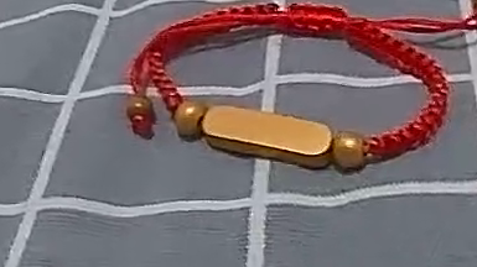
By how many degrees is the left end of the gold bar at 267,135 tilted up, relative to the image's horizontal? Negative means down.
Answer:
12
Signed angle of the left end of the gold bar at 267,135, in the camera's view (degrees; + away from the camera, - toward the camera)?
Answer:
20
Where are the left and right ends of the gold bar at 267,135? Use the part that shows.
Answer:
202,122 and 332,150
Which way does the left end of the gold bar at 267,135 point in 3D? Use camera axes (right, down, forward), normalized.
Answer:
[-0.90, -0.20, 0.38]
